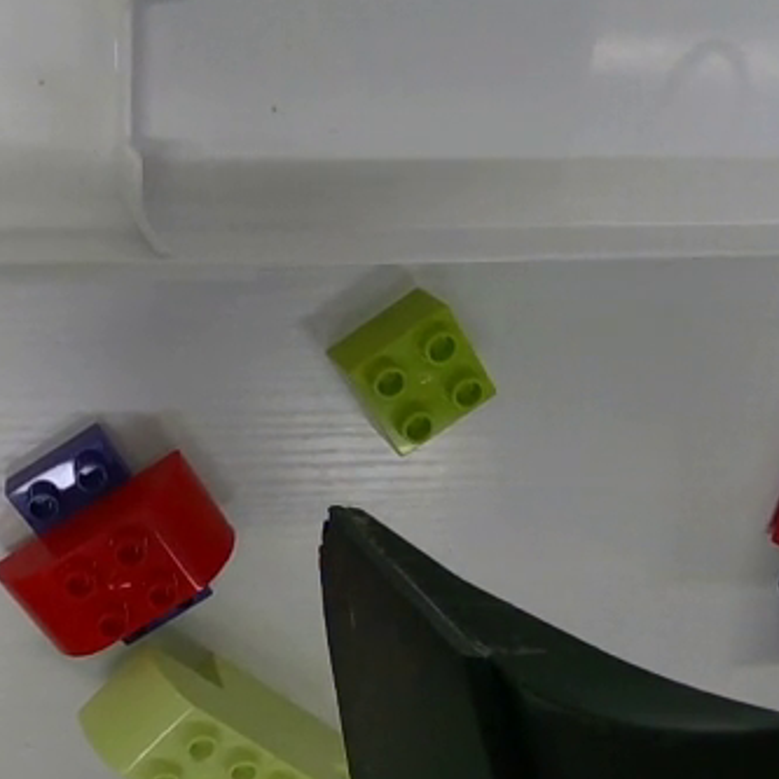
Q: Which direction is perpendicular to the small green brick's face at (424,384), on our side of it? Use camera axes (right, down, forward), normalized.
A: x=0.35, y=0.30, z=-0.89
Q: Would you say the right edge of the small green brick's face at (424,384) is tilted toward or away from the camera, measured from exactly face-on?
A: away
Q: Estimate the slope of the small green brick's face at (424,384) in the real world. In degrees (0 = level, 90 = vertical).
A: 4 degrees
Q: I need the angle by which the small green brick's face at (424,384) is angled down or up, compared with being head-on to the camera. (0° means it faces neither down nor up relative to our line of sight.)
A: down by 18 degrees
